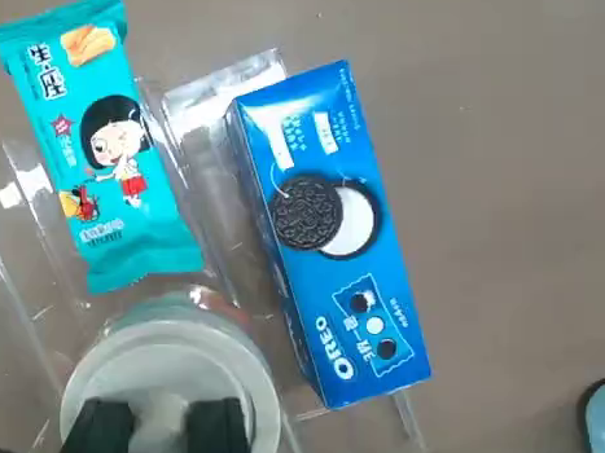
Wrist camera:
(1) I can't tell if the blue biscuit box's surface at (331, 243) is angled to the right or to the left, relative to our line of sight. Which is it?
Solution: Right
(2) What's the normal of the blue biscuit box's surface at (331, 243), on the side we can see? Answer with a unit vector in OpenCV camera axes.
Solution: [0.22, 0.06, -0.97]
